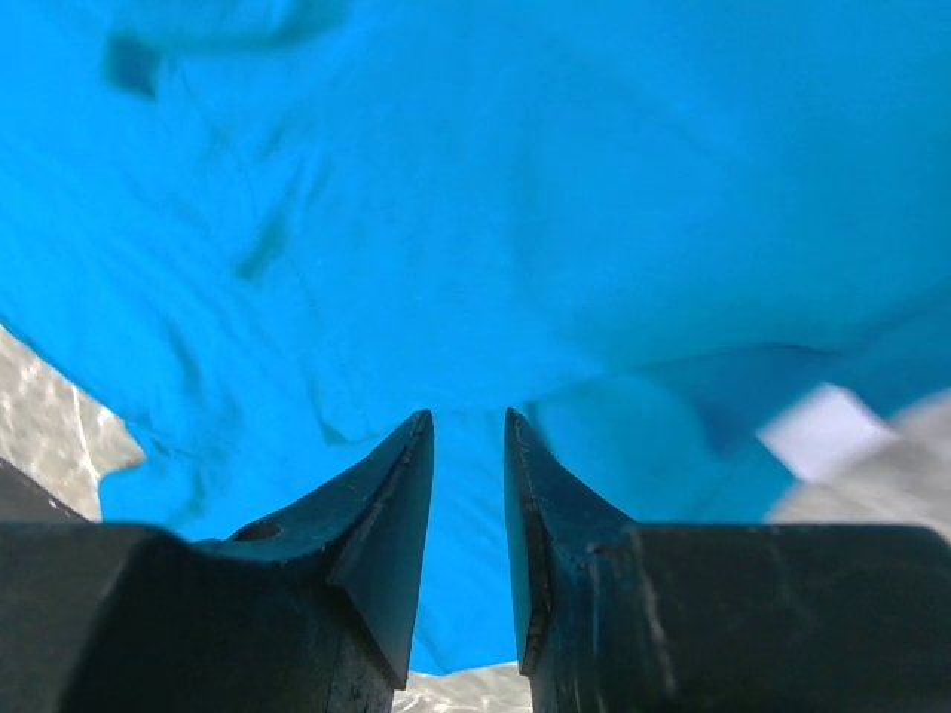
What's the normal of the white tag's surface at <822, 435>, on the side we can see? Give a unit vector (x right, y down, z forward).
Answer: x=-0.38, y=0.44, z=-0.82
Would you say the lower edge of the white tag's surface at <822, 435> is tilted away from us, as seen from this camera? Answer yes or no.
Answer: Yes
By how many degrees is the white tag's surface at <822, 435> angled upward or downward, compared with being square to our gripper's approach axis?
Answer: 23° up
